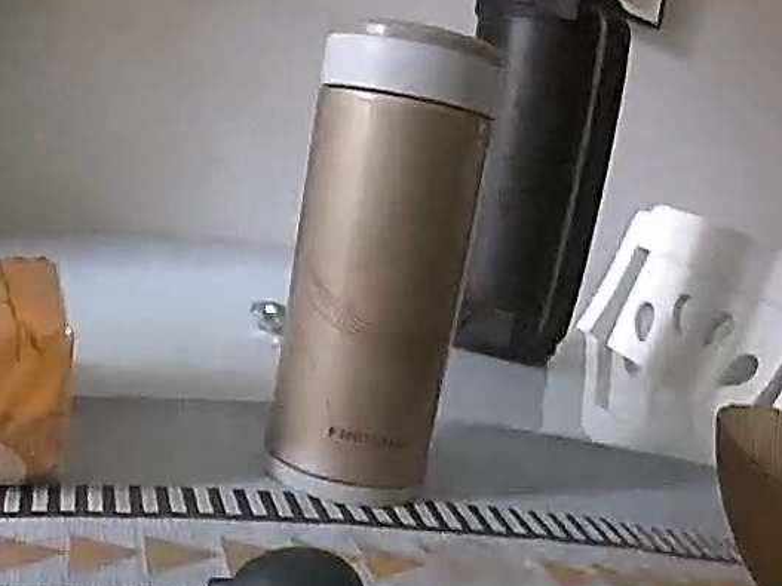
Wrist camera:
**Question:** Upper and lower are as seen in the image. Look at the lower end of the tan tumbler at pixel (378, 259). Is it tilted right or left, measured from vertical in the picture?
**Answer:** Left

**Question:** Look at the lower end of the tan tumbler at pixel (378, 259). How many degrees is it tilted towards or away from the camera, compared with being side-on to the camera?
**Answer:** 7 degrees away

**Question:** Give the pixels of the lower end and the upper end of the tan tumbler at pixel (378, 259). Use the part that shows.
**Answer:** (332, 498) and (419, 24)

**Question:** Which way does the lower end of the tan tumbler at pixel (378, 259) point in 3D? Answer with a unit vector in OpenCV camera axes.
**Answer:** (-0.20, 0.97, 0.14)

